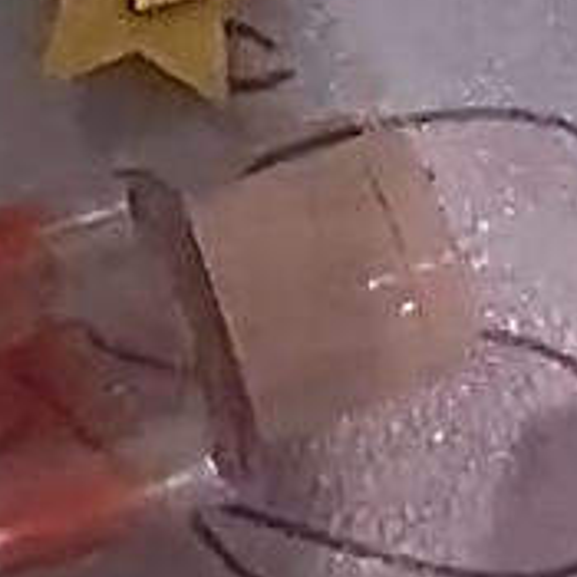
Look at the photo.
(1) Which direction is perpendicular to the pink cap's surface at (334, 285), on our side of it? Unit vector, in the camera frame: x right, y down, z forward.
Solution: [0.10, 0.05, -0.99]
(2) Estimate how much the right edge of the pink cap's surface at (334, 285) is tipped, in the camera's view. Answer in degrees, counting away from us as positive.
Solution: 7
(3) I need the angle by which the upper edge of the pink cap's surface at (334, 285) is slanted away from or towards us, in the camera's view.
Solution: 3° towards
